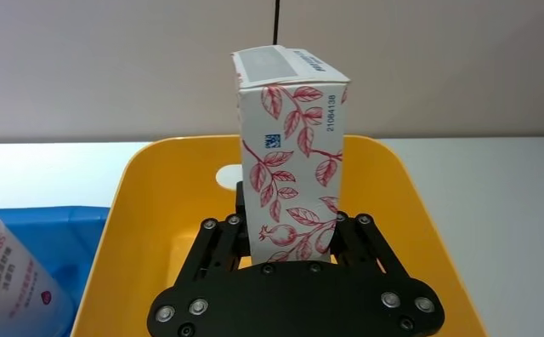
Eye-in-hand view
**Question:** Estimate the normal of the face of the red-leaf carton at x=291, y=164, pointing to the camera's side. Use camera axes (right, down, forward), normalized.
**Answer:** x=0.04, y=0.53, z=-0.84

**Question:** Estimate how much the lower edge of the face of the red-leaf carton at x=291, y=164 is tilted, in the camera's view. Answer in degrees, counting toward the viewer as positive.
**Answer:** -32

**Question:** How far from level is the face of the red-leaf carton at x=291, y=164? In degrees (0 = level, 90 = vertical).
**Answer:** 74 degrees

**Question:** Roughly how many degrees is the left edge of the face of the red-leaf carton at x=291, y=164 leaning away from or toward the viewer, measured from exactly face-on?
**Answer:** 6 degrees toward

